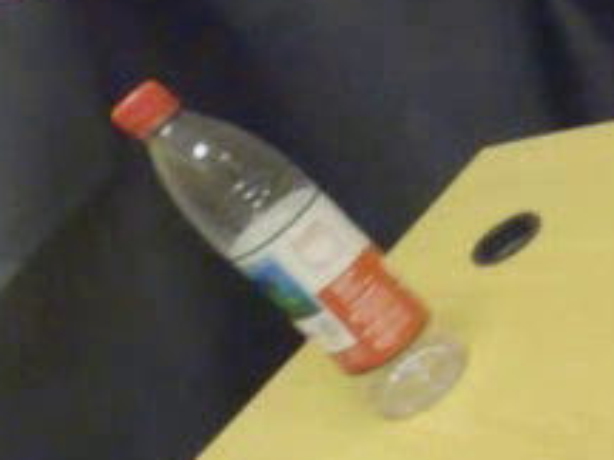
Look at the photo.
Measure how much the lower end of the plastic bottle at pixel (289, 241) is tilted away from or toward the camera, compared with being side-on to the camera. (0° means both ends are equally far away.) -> 3° away from the camera
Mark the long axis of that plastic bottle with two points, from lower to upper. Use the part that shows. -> (432, 402) and (127, 94)
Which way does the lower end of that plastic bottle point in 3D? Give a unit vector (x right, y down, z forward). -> (0.64, 0.77, 0.06)
